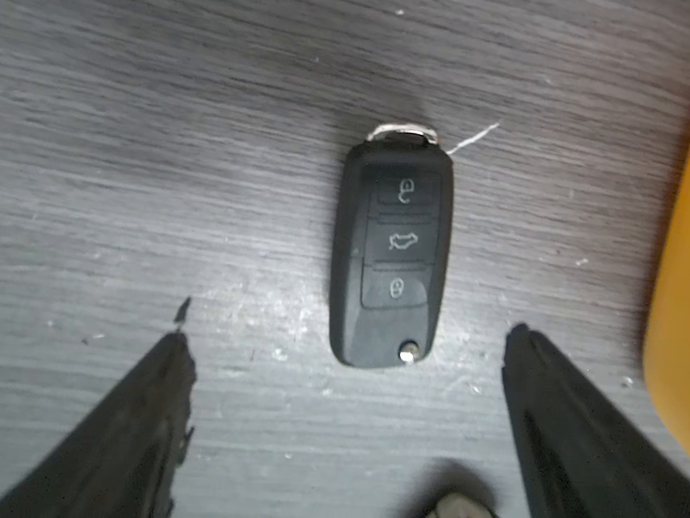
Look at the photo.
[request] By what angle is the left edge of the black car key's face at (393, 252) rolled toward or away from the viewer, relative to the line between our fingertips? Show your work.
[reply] Normal (right, down, forward): [0.16, 0.44, -0.88]
Line between the fingertips: [1.00, 0.00, 0.00]
Result: 9 degrees toward
